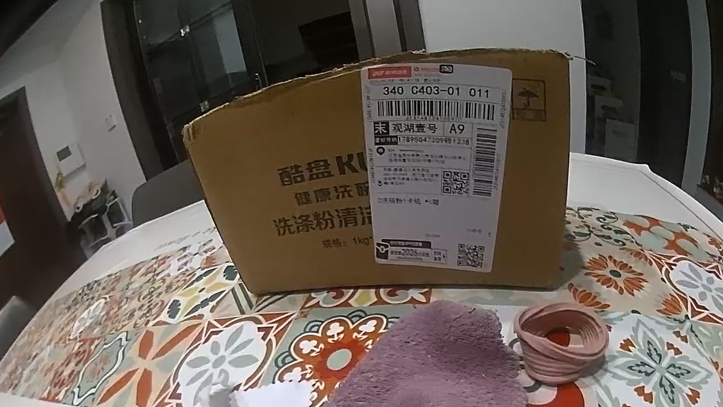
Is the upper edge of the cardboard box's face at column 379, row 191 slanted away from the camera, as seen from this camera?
No.
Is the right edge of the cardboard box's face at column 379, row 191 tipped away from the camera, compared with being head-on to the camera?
No.
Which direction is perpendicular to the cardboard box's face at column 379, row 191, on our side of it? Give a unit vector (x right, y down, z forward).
[-0.27, 0.38, -0.89]
